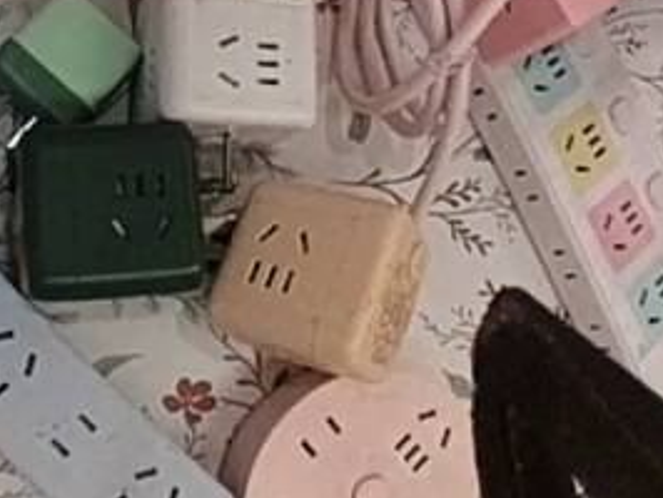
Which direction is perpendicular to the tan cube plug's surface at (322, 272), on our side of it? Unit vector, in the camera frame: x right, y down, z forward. (-0.27, -0.31, -0.91)
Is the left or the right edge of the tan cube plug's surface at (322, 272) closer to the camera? Right
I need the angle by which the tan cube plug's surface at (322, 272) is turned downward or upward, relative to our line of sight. 17 degrees up
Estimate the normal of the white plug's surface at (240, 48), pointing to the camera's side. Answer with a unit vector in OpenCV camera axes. (0.44, -0.02, -0.90)
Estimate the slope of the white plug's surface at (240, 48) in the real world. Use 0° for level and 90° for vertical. 2 degrees
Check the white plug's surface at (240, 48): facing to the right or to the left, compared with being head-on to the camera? Right
